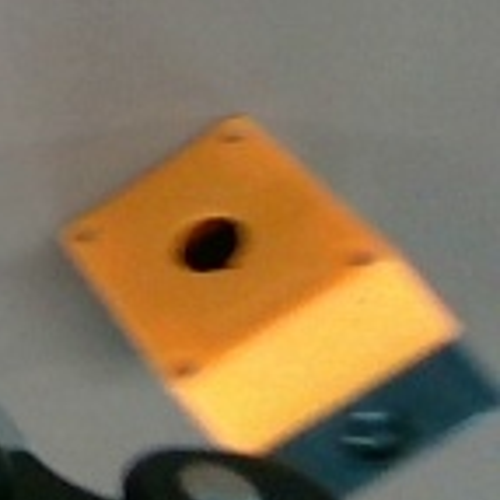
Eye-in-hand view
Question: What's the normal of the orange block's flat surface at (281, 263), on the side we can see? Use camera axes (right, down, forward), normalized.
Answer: (-0.42, -0.56, -0.71)

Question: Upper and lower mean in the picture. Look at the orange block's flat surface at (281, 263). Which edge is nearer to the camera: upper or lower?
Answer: Lower.

